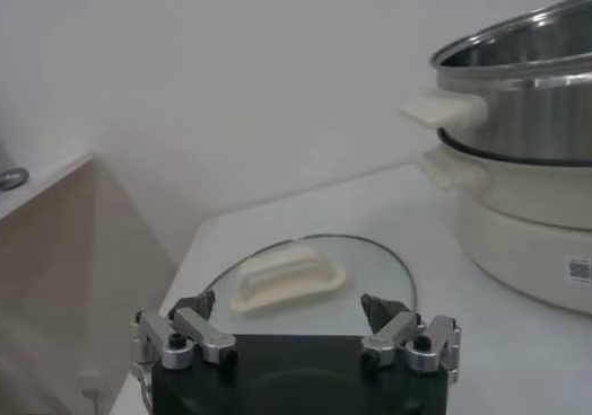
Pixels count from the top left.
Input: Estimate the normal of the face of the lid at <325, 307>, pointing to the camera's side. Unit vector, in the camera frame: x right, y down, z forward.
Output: [-0.26, -0.86, -0.43]
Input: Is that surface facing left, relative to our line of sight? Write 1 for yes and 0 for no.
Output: 1
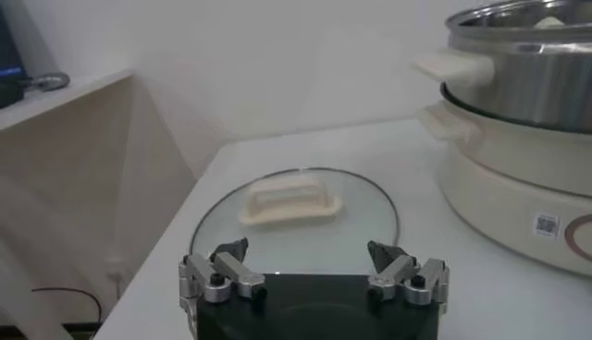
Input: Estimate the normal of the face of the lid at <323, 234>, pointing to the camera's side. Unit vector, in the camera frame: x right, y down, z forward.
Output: [-0.18, -0.84, -0.50]
